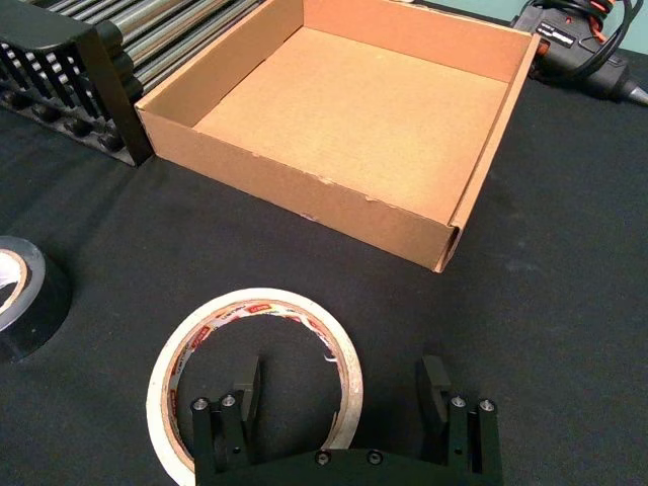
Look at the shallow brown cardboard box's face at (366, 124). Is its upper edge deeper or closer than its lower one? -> Deeper
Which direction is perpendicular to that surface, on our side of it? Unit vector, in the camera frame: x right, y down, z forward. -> (-0.01, -0.58, -0.82)
